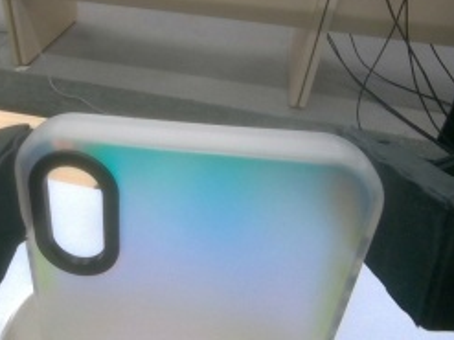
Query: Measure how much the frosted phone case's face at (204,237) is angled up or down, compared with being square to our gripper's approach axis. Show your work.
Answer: Normal (right, down, forward): [0.09, 0.51, -0.86]
Fingers: [-0.19, -0.42, 0.89]
Result: 6° down
